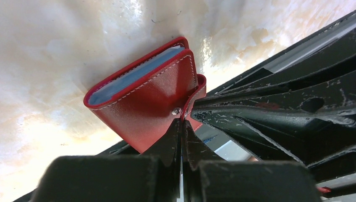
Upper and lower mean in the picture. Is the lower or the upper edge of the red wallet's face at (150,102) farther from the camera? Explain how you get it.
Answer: Normal (right, down, forward): x=0.52, y=0.60, z=-0.61
Result: lower
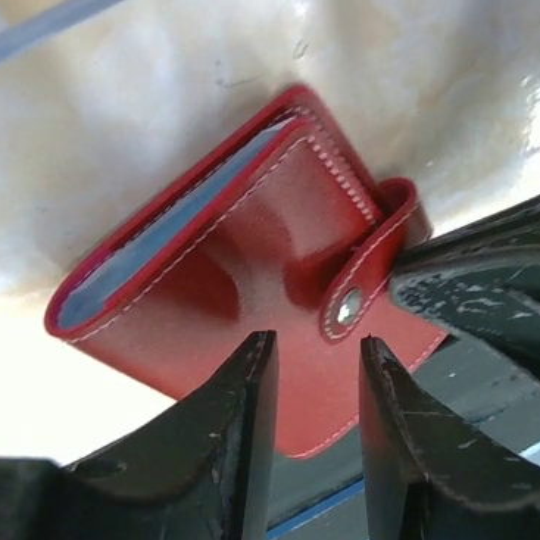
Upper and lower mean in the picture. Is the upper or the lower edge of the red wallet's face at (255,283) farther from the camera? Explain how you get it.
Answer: Normal (right, down, forward): x=0.39, y=0.56, z=-0.73
Result: lower
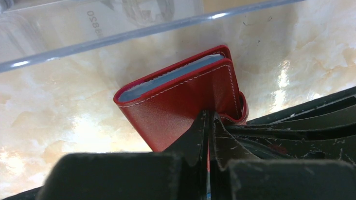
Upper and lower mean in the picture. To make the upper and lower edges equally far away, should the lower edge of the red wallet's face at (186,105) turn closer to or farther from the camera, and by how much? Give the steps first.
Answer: Normal (right, down, forward): x=0.21, y=0.56, z=-0.80
Result: turn it 37° closer to the camera
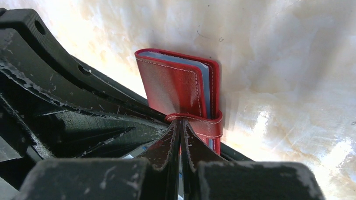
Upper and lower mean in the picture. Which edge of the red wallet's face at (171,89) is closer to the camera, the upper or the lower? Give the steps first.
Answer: Normal (right, down, forward): x=-0.61, y=0.49, z=-0.62
Result: upper
